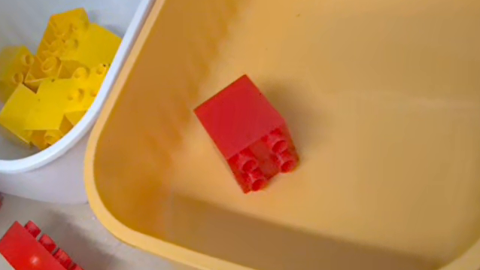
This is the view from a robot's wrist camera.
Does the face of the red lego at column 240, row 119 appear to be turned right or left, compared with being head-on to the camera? Left
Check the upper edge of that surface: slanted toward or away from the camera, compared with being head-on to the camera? Away
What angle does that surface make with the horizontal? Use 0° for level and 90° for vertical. 2 deg
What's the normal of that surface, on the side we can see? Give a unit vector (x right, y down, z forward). x=-0.28, y=-0.59, z=-0.76
